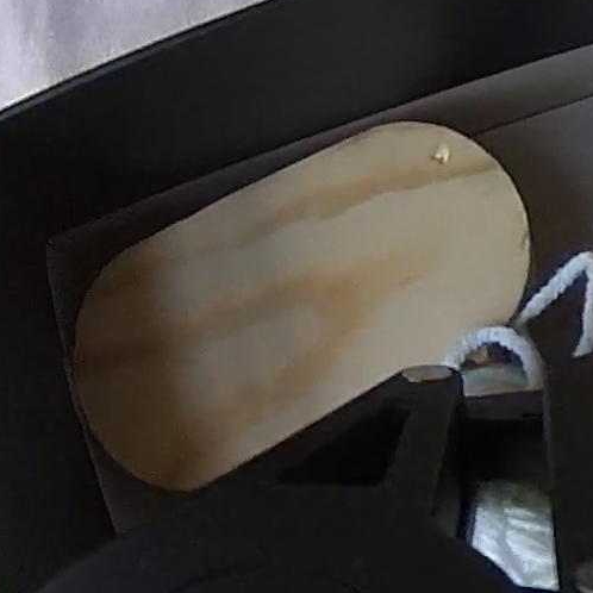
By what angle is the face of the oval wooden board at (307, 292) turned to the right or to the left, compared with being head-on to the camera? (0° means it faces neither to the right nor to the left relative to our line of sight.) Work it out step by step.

Normal (right, down, forward): (-0.28, -0.12, -0.95)
Result: To the left by 16°.

